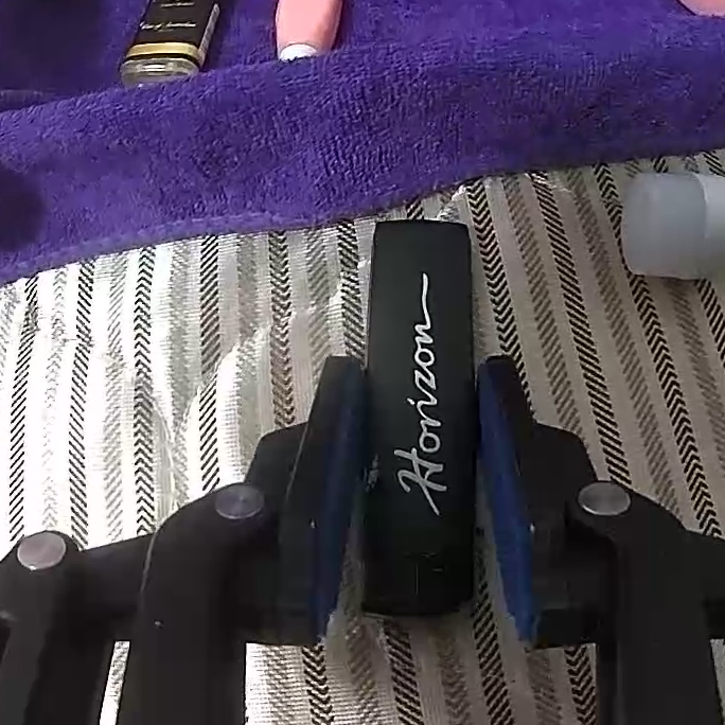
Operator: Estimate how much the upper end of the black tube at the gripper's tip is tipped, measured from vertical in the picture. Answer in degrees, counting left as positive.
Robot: 0
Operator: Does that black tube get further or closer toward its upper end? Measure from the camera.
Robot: further
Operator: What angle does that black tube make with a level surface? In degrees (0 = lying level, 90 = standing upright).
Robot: 3°
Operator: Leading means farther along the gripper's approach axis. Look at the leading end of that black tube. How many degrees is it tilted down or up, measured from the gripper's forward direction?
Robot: up by 45°
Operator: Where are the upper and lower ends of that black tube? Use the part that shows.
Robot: [424, 219] and [423, 619]
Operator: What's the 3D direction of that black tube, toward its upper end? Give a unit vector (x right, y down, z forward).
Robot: [0.04, -0.96, 0.27]
